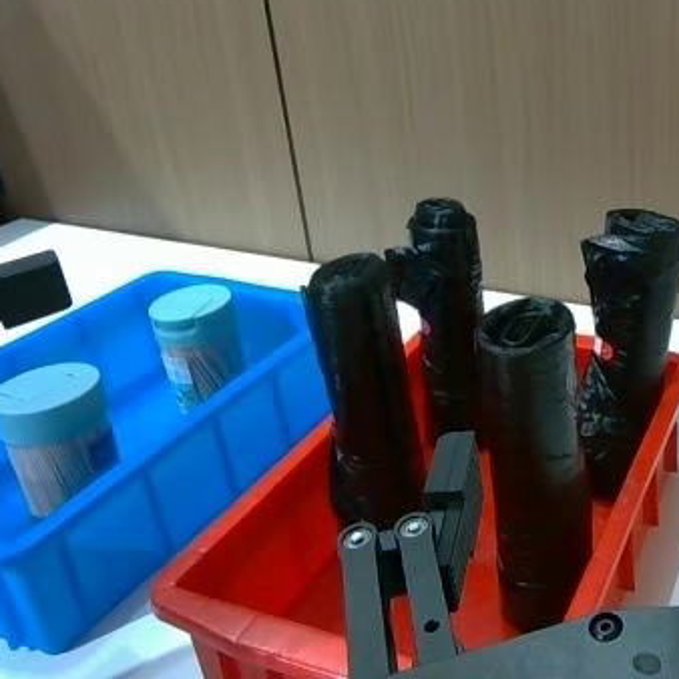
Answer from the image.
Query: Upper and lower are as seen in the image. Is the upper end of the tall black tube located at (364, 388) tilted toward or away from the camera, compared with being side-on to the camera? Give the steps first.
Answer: Ends: upper (343, 256); lower (387, 527)
Axis, lower to upper (right, down, forward): (-0.17, -0.88, -0.45)
Result: Toward
